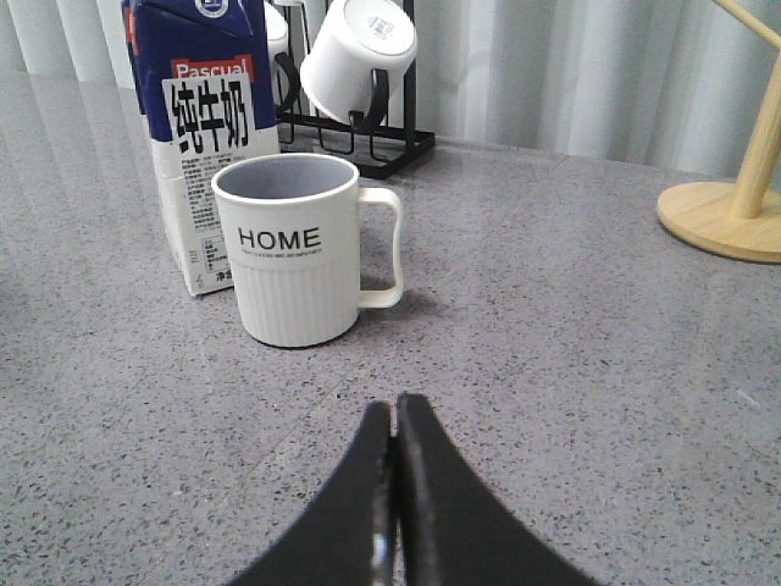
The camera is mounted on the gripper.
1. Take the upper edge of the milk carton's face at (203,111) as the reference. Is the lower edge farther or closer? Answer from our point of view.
farther
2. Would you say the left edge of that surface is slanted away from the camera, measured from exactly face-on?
no
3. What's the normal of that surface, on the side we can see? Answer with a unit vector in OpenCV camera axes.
[0.53, 0.49, -0.69]
